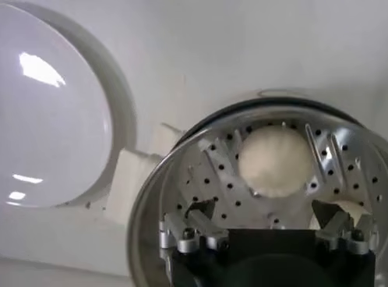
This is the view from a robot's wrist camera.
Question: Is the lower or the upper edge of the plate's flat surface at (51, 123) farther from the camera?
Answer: lower

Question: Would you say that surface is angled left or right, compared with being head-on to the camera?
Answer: left

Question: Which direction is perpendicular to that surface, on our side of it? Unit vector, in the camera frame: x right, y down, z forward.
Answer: (-0.25, 0.30, -0.92)

